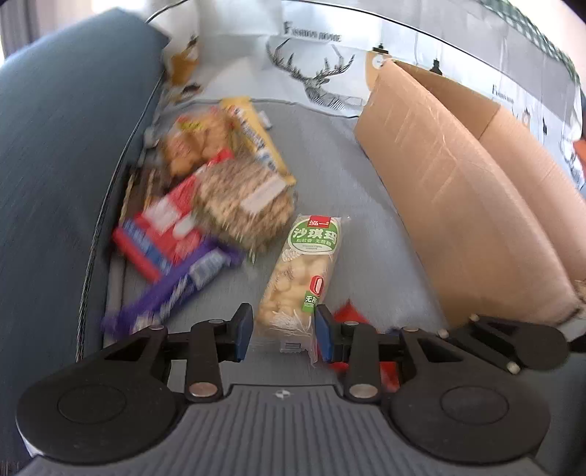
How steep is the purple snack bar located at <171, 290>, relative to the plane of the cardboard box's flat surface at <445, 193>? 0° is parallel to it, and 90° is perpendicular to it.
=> 51 deg
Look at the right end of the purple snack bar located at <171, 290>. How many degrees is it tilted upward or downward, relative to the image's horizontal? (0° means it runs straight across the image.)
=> upward by 39 deg
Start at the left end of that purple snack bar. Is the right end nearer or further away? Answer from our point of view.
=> further away
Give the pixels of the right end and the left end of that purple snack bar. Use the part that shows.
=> <234, 241> and <111, 341>
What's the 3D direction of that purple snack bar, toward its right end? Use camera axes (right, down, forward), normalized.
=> (0.62, -0.54, 0.57)
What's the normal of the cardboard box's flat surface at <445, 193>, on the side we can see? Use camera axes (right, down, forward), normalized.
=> (-0.96, 0.06, -0.26)
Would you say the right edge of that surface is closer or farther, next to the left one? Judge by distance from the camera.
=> closer
